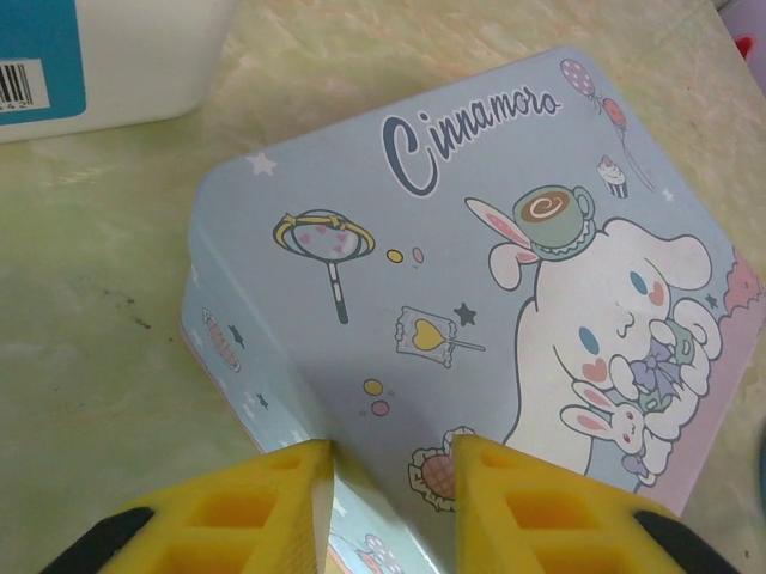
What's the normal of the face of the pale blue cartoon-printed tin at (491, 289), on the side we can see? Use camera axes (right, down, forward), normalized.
(0.42, -0.36, -0.83)
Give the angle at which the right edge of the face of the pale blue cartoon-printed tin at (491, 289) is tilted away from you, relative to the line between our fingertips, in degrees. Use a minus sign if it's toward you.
26
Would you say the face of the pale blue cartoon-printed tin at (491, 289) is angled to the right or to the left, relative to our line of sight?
right
